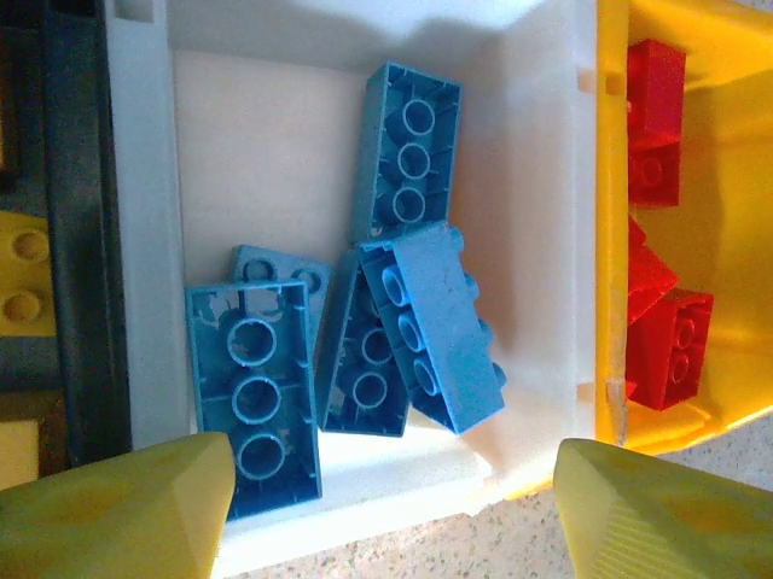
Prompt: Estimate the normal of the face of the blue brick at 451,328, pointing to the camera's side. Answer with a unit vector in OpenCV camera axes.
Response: x=0.36, y=0.02, z=-0.93

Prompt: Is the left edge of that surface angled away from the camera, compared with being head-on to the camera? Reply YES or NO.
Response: NO

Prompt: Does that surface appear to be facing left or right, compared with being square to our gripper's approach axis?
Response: Right.

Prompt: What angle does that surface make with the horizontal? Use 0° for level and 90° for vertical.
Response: 2 degrees.

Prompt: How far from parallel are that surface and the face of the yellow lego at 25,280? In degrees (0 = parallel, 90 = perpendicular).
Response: 29 degrees.

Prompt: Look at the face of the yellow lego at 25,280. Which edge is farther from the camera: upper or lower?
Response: The lower edge.

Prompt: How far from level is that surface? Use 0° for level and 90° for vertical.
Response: 27 degrees.

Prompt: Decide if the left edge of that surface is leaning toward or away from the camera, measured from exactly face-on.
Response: Toward the camera.

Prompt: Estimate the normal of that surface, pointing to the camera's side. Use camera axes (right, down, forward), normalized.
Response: x=0.70, y=0.27, z=-0.66

